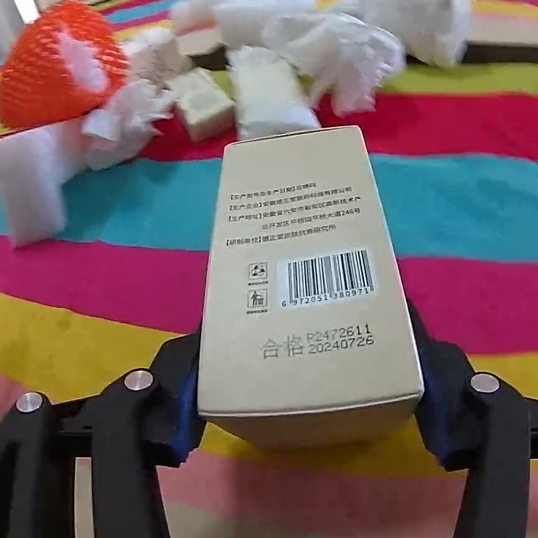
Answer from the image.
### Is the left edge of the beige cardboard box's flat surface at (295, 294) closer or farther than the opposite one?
farther

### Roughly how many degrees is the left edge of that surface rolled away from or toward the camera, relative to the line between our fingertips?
8° away

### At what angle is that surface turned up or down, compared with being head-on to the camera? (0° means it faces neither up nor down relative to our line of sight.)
29° up

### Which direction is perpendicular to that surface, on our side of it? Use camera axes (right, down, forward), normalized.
[-0.21, -0.54, -0.81]

